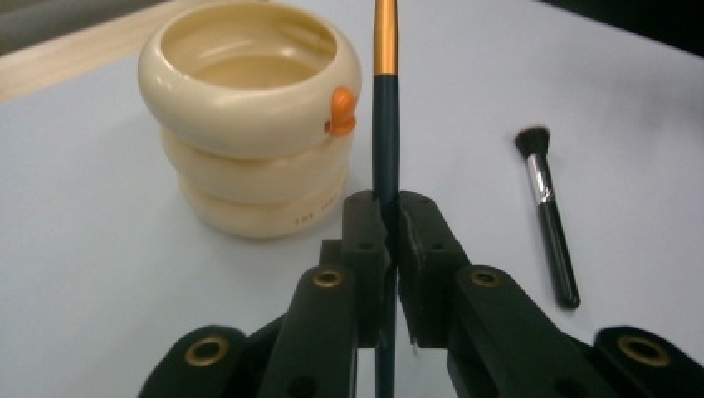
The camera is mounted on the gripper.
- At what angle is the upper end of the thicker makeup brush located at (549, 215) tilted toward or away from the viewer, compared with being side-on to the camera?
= 37 degrees away from the viewer
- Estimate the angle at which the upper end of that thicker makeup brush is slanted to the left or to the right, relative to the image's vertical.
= 13 degrees to the left
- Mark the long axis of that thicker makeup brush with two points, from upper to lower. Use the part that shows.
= (528, 128) and (570, 307)
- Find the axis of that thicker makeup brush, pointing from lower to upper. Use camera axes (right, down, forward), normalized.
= [0.15, -0.77, 0.62]
